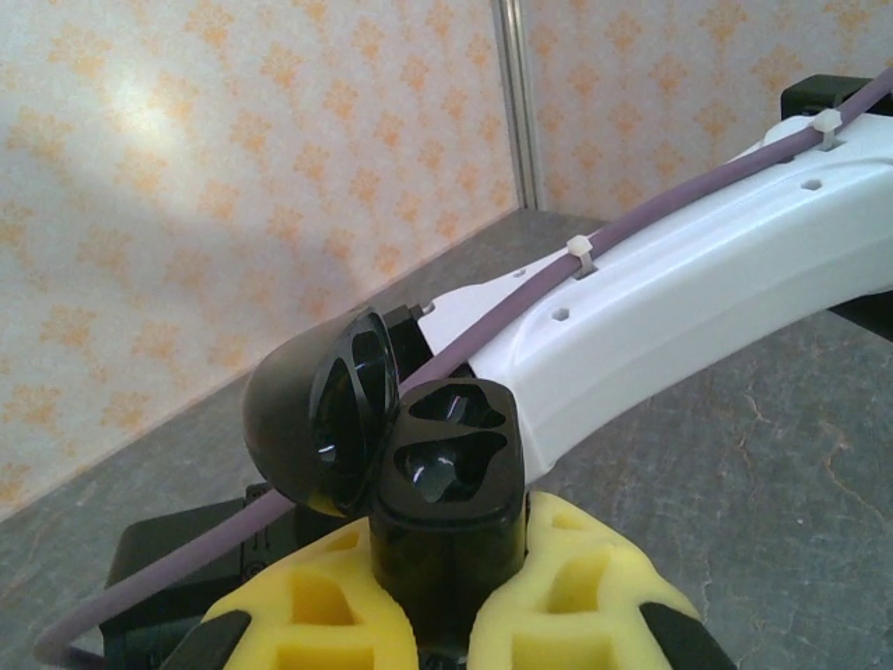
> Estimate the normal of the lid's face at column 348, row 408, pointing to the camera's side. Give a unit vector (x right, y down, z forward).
[0.95, -0.25, -0.18]
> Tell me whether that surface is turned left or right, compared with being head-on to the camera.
Right.
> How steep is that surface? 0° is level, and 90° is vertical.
83°.
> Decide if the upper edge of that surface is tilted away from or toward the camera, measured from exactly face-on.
Away from the camera.
